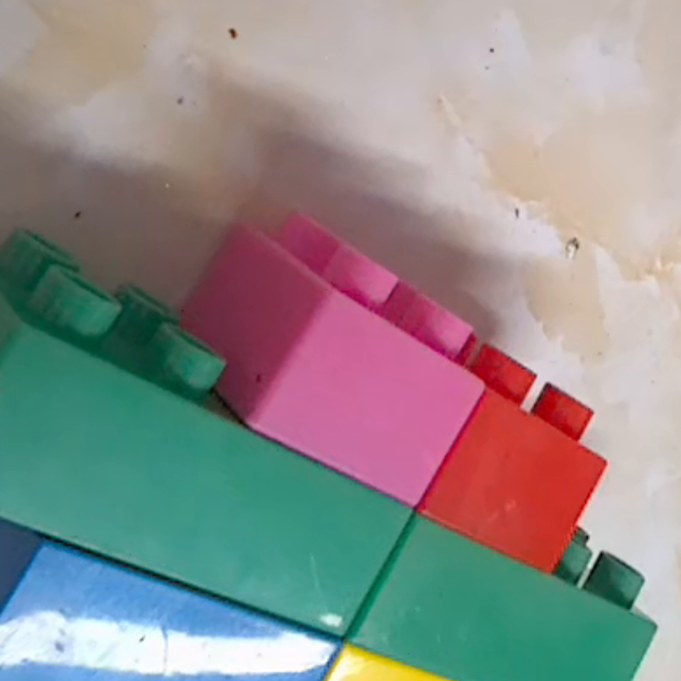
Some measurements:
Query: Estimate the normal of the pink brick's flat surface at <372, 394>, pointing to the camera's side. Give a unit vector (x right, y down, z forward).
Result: x=0.46, y=0.33, z=-0.83
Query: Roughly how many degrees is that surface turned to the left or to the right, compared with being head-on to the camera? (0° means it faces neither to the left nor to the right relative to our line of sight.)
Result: 31° right
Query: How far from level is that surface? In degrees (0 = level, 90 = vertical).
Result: 1°
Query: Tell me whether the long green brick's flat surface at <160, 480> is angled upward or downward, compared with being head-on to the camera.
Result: down
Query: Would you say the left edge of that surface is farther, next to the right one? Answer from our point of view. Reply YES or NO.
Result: NO
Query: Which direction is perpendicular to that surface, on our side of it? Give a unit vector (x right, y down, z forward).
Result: x=0.47, y=0.32, z=-0.82
